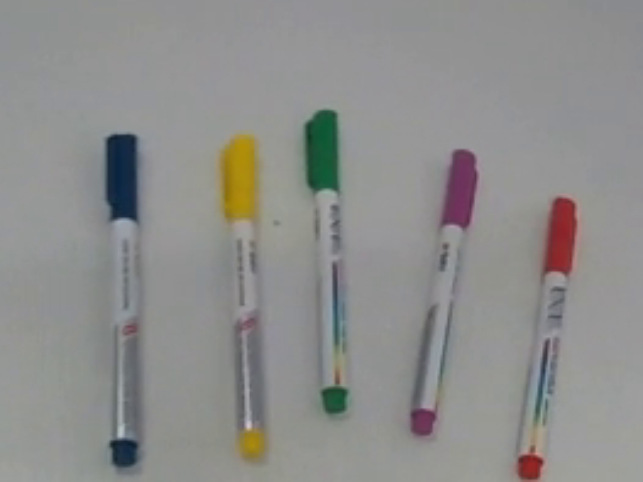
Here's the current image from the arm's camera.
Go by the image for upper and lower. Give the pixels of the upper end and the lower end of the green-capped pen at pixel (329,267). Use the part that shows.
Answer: (321,111) and (338,414)
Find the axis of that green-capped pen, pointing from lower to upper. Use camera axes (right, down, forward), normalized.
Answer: x=-0.04, y=-0.85, z=0.53
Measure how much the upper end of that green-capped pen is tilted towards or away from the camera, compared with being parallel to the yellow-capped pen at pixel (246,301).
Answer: 1° away
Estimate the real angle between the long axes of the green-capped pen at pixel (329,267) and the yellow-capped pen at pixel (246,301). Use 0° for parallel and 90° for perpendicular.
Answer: 2°
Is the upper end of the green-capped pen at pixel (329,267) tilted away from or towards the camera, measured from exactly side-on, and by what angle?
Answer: 31° away
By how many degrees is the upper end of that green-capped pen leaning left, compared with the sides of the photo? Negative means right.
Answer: 3
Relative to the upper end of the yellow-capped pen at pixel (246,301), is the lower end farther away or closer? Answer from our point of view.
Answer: closer
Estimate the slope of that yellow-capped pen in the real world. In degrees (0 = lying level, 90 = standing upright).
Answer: 1°
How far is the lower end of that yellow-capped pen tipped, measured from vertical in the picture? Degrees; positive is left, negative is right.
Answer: -3
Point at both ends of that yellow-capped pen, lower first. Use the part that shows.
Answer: (253,459) and (238,135)
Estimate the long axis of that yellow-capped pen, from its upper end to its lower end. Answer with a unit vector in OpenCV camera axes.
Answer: x=0.07, y=0.86, z=-0.51
